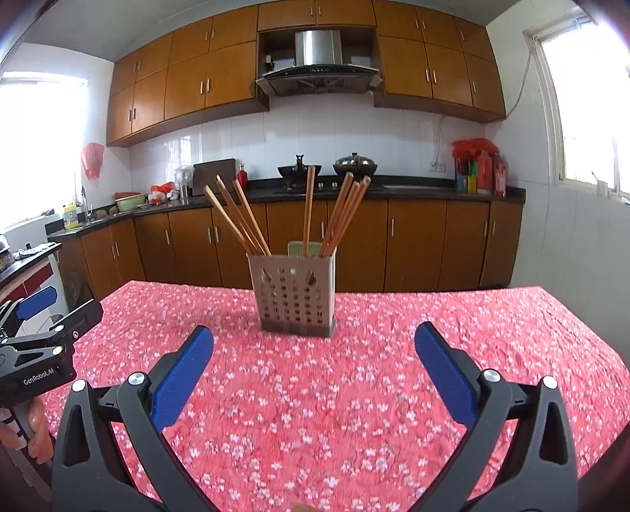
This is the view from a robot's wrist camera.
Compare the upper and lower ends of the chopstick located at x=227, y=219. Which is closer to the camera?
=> The upper end.
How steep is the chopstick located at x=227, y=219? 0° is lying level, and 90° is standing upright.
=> 61°.
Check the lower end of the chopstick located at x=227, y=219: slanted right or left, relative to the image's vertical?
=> Right.
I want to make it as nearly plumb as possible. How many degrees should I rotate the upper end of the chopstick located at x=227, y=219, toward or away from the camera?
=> Turn it away from the camera by 6°.
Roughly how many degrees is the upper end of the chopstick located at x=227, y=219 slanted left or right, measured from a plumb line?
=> Left by 29°.
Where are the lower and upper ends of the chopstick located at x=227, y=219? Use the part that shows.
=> x=251, y=252 and x=205, y=186
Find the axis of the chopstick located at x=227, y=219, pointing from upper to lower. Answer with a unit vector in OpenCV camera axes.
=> [0.43, 0.74, 0.52]
